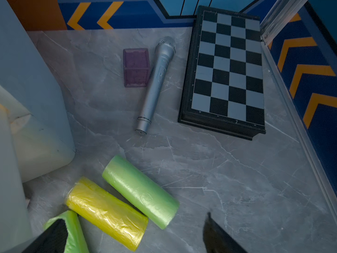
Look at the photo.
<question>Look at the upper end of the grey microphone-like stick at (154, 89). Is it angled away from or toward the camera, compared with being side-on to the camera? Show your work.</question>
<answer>Ends: upper (170, 36); lower (140, 133)
Axis, lower to upper (right, down, forward): x=0.24, y=-0.89, z=0.40
Result: Away from the camera.</answer>
